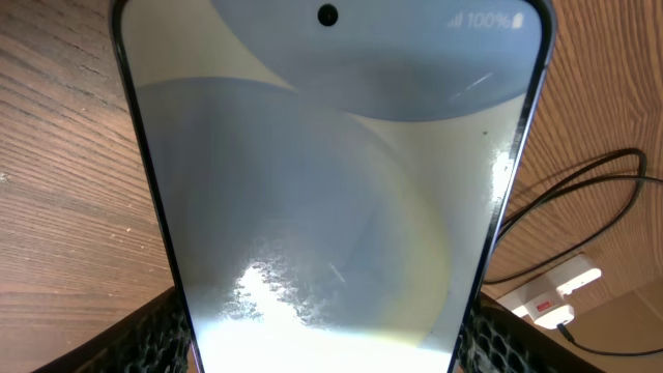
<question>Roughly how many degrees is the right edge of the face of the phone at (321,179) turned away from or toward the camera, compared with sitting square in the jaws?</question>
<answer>1 deg toward.</answer>
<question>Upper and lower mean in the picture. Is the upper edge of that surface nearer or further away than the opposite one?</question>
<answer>Nearer.</answer>
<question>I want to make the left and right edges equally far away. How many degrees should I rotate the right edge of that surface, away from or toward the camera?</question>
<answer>Turn it 4 deg away from the camera.</answer>
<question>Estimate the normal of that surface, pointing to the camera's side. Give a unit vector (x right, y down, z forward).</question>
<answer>(-0.03, 0.42, -0.90)</answer>
